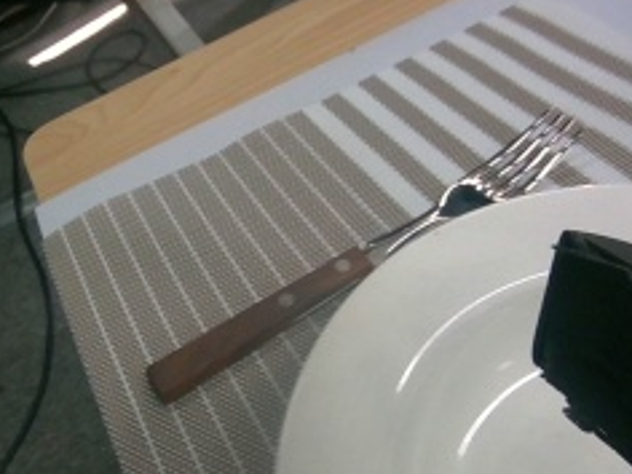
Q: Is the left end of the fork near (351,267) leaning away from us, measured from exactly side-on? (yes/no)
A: No
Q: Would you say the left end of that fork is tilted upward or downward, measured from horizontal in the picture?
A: Downward
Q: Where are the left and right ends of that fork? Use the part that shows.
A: (151,388) and (581,126)
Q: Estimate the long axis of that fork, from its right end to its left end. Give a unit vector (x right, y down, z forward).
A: [-0.80, 0.48, -0.36]
